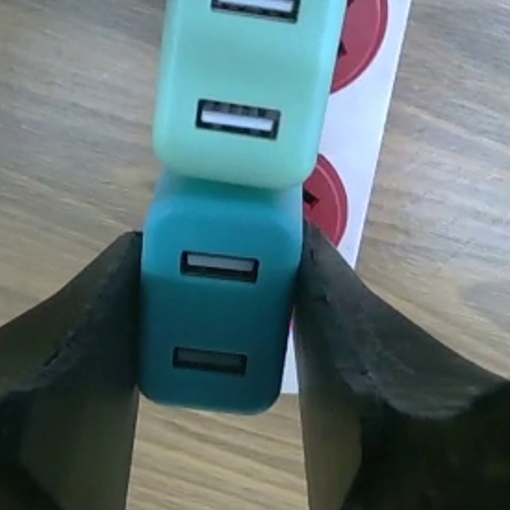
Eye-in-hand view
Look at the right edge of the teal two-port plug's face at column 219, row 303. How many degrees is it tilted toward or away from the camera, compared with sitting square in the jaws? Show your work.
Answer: Normal (right, down, forward): [-0.06, 0.41, -0.91]
Line between the fingertips: [1.00, -0.01, 0.00]
Result: Toward the camera by 4 degrees
